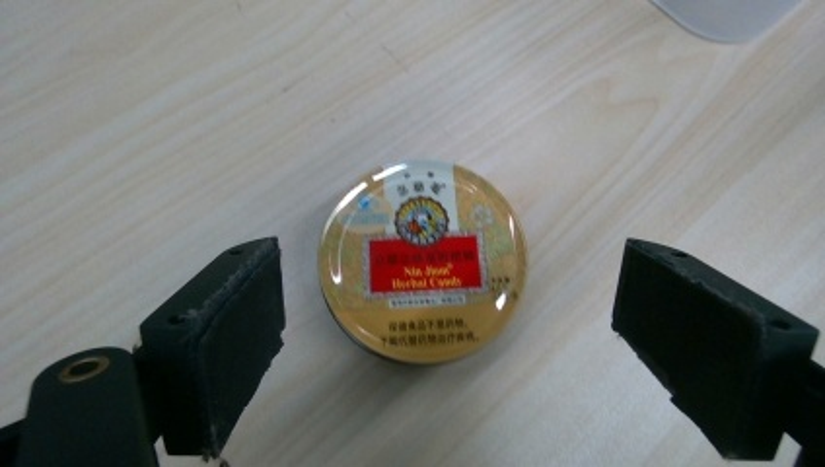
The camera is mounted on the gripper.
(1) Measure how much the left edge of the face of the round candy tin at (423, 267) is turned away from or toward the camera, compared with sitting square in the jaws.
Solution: Toward by 2 degrees
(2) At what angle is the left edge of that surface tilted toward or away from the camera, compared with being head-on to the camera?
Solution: Toward by 3 degrees
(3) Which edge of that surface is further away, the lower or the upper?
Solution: Upper
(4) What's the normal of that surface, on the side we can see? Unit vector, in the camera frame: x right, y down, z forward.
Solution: x=0.03, y=-0.30, z=-0.95
